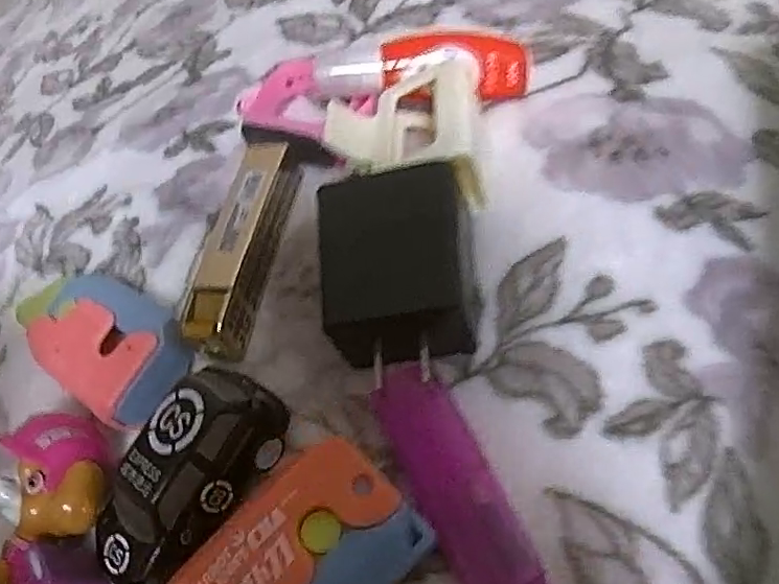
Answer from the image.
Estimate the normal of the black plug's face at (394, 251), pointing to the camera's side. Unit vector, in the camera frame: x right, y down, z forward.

[-0.26, -0.48, -0.84]

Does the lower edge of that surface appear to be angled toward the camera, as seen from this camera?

Yes.

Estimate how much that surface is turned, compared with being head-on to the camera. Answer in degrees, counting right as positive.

-18

